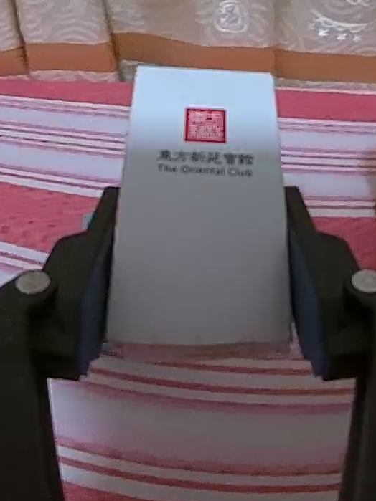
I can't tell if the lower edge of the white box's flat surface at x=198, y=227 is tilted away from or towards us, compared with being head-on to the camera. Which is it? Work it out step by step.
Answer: Normal (right, down, forward): x=0.08, y=-0.26, z=-0.96
Result: Towards.
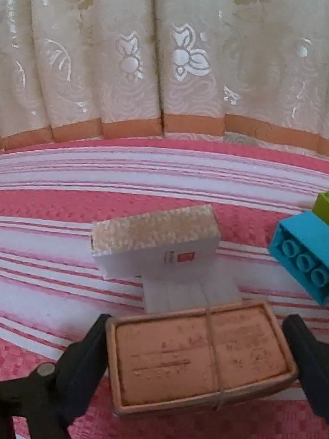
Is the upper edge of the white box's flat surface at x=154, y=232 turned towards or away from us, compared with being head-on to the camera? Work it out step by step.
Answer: Normal (right, down, forward): x=0.02, y=-0.59, z=-0.81
Result: Away.
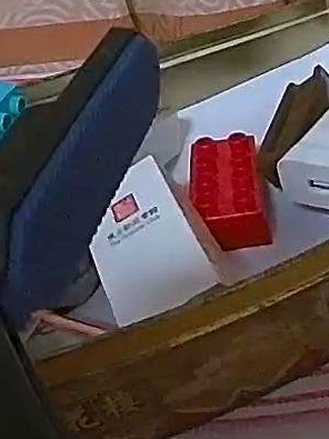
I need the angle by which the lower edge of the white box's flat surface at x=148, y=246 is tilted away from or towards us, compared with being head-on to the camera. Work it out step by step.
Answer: Normal (right, down, forward): x=-0.08, y=-0.26, z=-0.96
Result: Towards by 13 degrees.
